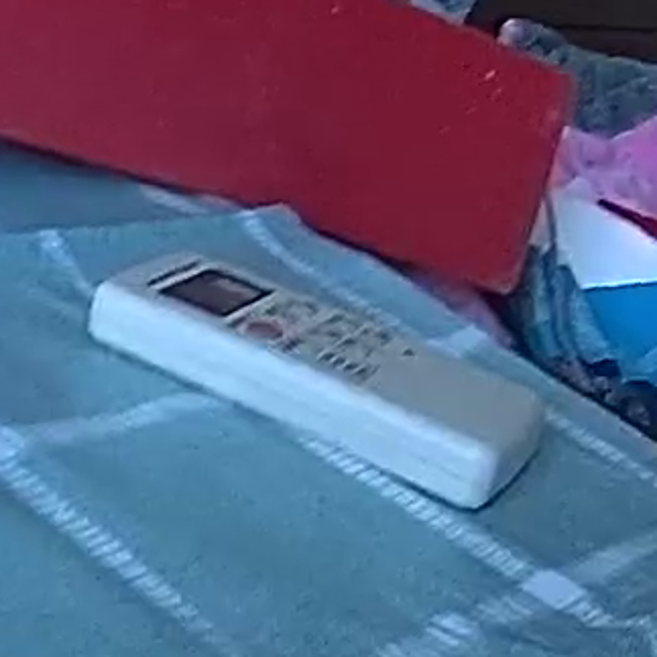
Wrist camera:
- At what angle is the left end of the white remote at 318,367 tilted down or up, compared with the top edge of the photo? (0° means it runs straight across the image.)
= 24 degrees up
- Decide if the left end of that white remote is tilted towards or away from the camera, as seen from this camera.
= away from the camera
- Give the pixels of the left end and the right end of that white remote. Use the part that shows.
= 101,274 and 529,465
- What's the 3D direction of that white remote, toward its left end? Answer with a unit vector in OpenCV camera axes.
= (-0.88, -0.35, 0.32)
